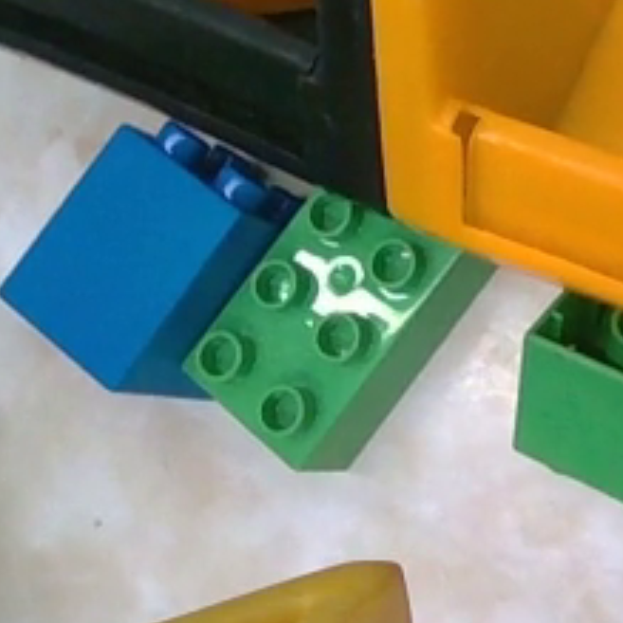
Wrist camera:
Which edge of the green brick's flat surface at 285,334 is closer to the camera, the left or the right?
Right
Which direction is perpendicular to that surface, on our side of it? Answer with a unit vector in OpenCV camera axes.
[-0.46, -0.11, -0.88]
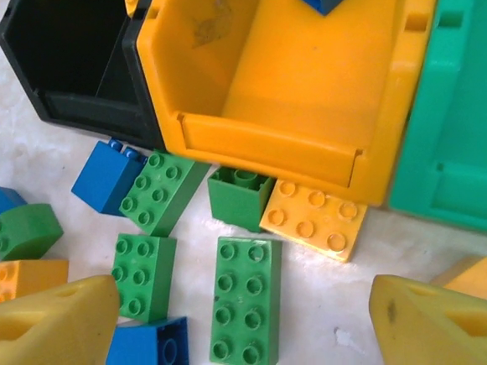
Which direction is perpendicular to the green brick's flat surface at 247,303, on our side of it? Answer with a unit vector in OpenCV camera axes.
[-0.34, -0.22, -0.91]
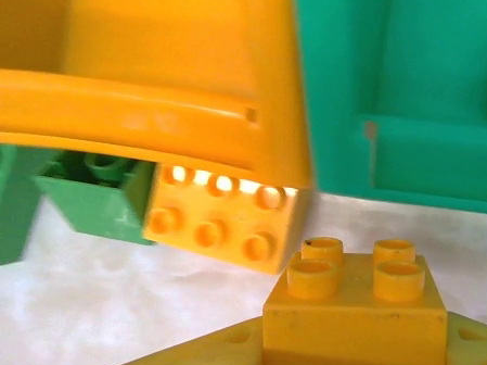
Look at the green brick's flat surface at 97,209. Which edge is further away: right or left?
Left
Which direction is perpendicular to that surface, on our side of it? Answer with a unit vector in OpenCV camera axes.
[-0.36, 0.69, -0.63]
